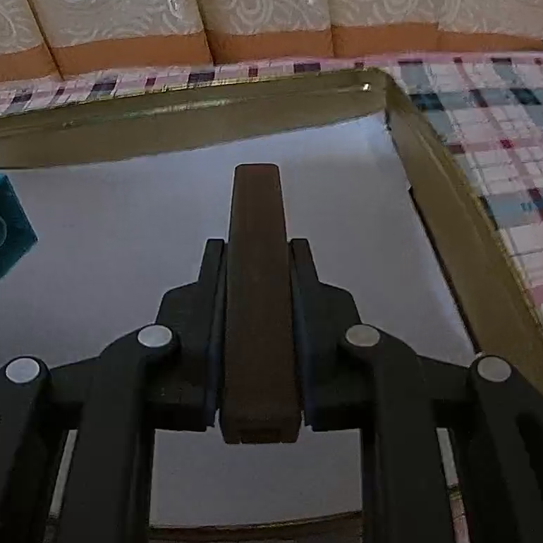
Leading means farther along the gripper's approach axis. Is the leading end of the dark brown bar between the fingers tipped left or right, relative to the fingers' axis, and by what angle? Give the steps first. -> Ends: upper <255, 163>; lower <260, 443>
Axis, lower to upper (right, down, forward): x=-0.04, y=-0.72, z=0.69
Fingers: x=-0.04, y=-0.53, z=0.85
Result: 0°
